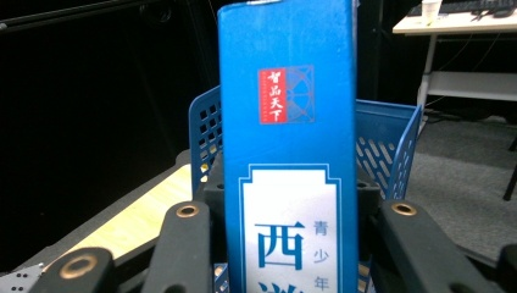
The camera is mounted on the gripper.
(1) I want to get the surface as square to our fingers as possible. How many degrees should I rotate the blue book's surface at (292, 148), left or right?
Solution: Turn it 10° right.
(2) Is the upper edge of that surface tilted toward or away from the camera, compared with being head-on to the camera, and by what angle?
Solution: 6° toward the camera.
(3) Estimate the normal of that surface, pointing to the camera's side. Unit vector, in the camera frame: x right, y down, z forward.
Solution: x=-0.17, y=0.10, z=-0.98
